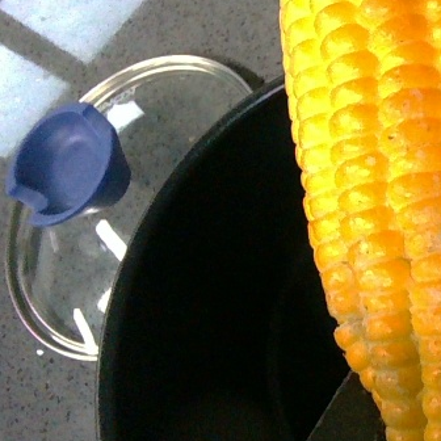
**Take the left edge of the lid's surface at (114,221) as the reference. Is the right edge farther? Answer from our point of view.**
No.

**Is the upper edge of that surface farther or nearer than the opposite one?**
Farther.

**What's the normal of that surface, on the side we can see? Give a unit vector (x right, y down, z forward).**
(-0.57, -0.29, -0.77)

